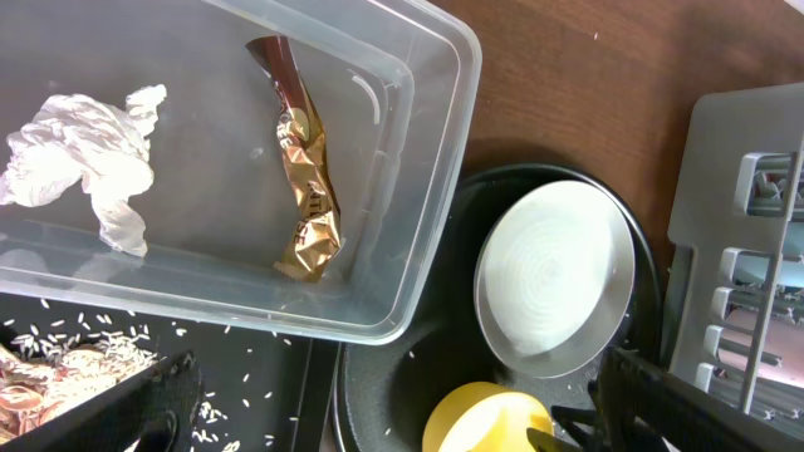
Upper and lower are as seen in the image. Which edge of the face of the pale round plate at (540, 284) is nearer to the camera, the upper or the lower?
The upper edge
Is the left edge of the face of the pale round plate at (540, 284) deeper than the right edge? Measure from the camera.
No
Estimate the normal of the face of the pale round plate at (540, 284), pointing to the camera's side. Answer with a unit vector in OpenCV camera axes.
x=0.38, y=0.12, z=-0.92
